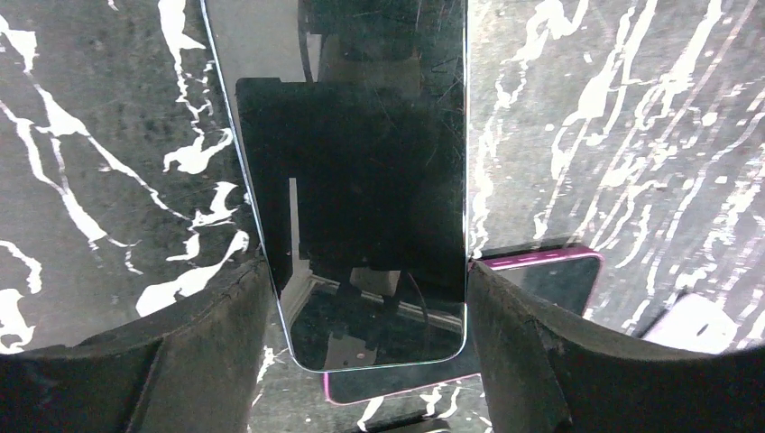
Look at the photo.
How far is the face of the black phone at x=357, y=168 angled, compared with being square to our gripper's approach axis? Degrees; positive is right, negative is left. 6
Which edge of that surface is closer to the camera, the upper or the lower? Upper
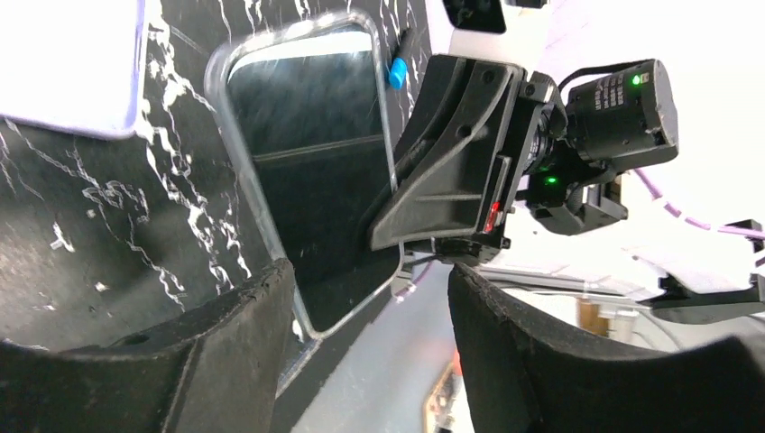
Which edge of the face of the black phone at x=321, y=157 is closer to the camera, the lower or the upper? Upper
